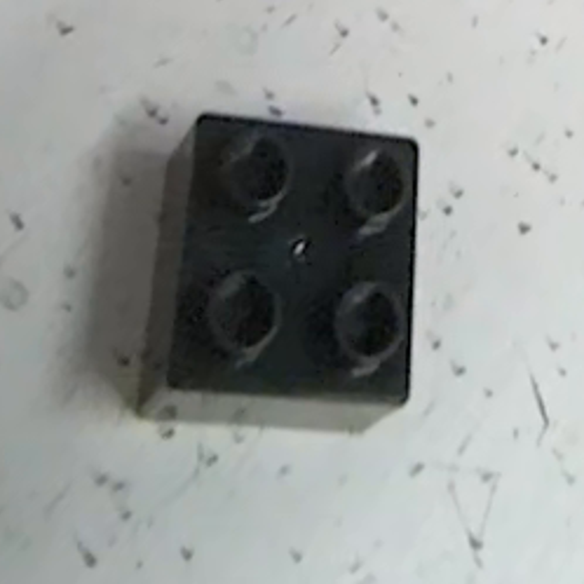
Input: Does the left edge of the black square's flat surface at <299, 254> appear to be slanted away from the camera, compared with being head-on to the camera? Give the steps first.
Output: Normal (right, down, forward): x=0.24, y=-0.21, z=-0.95
Result: nope
